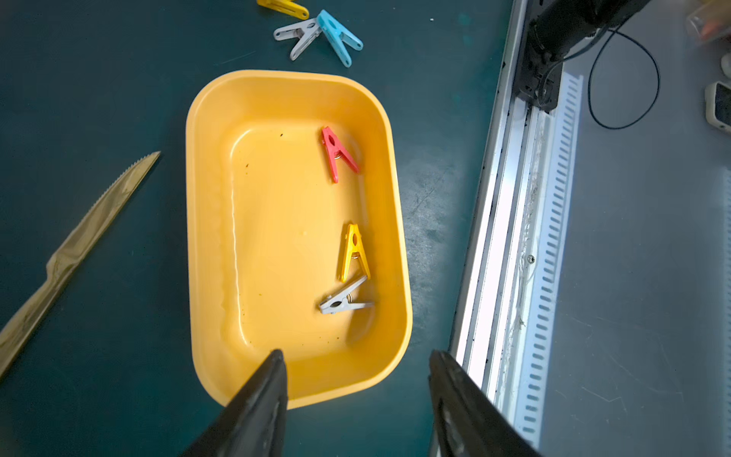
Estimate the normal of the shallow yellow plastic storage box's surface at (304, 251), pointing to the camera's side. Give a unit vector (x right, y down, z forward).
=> [0.28, -0.10, -0.96]
